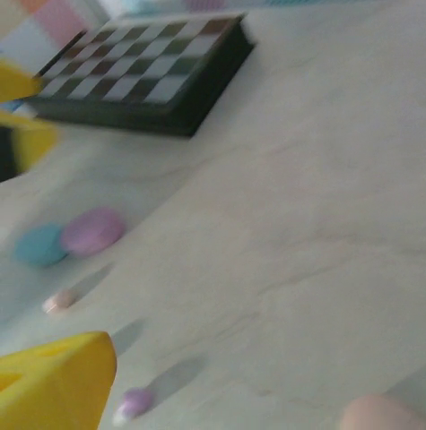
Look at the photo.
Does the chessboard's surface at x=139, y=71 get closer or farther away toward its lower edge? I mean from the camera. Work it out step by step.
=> Normal (right, down, forward): [-0.46, -0.53, -0.71]
Result: closer
